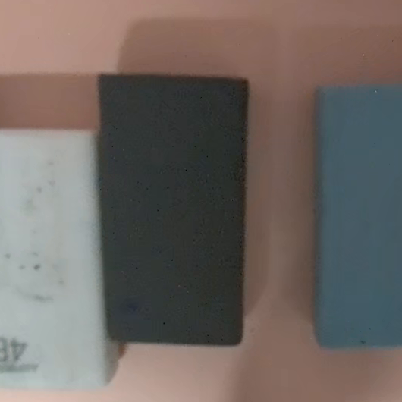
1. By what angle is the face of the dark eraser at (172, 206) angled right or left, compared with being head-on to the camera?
7° left
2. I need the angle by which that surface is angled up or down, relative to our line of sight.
15° down
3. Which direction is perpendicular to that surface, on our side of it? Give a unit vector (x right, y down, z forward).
x=-0.07, y=0.24, z=-0.97
